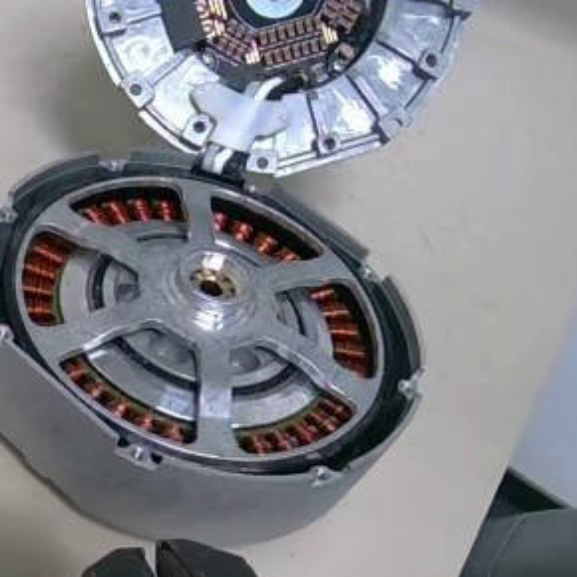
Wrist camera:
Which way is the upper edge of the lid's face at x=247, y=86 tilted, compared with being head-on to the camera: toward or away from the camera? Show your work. Normal (right, down, forward): [0.19, -0.22, -0.95]
Result: Away
